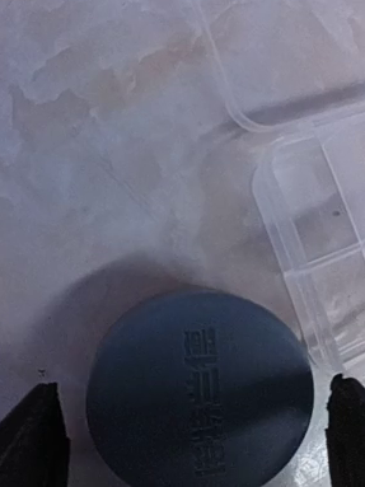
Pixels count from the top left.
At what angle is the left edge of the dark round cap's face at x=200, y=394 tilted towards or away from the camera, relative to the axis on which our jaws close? 6 degrees towards
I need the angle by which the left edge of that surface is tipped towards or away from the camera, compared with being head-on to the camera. 7 degrees towards
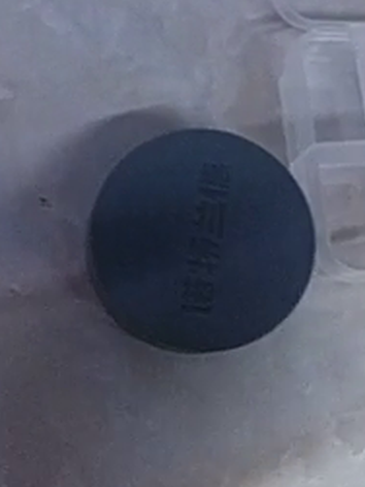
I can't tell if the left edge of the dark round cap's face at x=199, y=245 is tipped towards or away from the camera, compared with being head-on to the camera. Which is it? towards
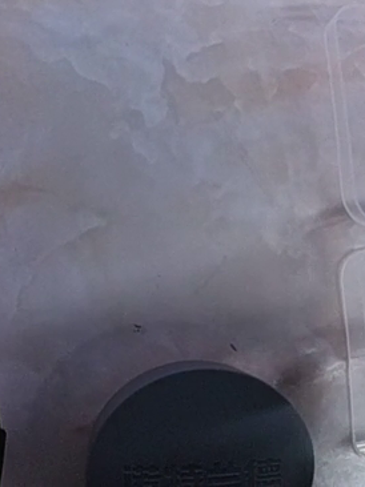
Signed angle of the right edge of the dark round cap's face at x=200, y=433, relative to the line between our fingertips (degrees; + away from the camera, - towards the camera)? 8
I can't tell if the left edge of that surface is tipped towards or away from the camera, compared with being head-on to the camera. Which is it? towards
